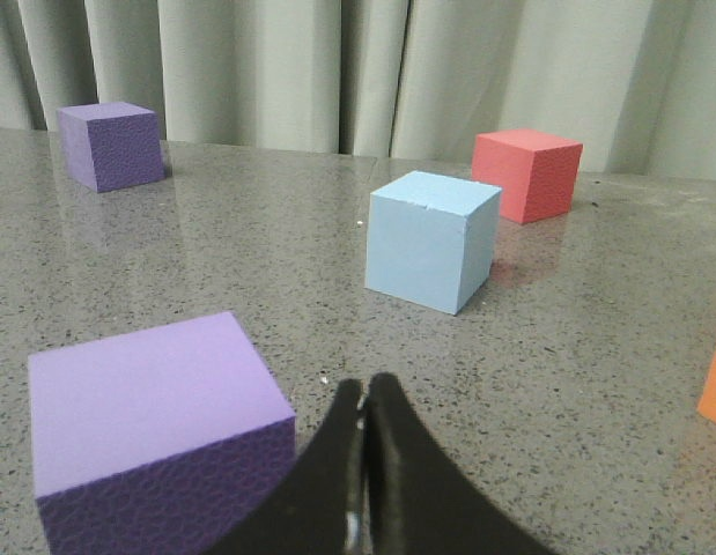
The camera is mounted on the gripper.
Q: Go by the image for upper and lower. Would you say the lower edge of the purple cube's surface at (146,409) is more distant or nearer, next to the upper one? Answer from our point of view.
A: Nearer.
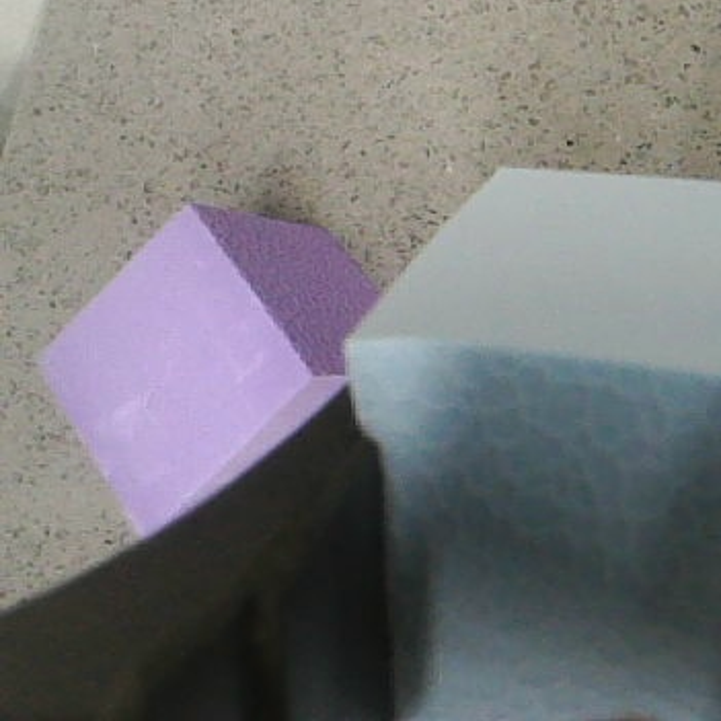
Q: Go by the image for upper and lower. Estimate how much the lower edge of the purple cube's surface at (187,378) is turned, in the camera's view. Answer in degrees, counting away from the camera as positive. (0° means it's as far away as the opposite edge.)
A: -2
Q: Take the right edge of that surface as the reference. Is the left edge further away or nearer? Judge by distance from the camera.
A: Further away.
